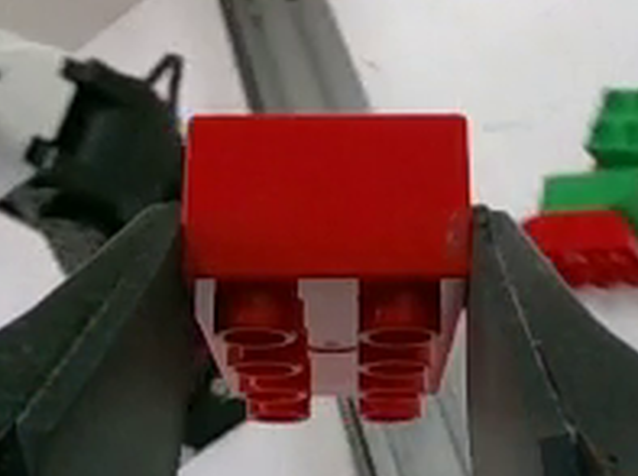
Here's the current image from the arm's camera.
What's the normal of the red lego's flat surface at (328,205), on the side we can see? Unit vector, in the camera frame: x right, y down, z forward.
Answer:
(-0.04, -0.28, -0.96)
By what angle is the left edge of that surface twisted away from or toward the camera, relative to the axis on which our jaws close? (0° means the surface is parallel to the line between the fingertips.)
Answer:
1° toward the camera
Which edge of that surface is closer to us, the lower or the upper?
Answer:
the lower edge
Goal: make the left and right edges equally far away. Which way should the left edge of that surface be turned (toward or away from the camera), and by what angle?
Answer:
turn it 2° toward the camera
